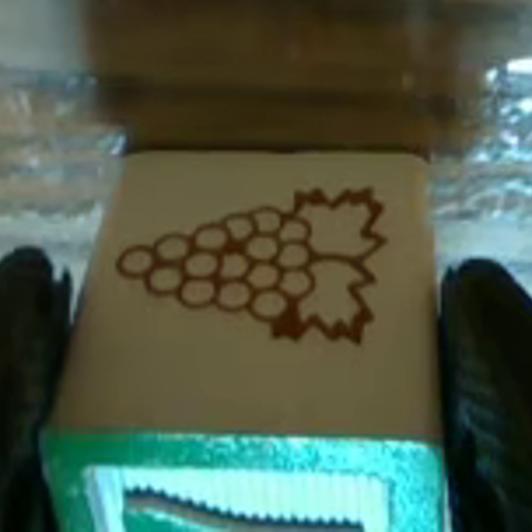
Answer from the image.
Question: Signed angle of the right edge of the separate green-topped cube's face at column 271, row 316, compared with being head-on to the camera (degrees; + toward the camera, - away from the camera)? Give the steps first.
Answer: Normal (right, down, forward): (-0.04, -0.67, -0.74)
Result: 3

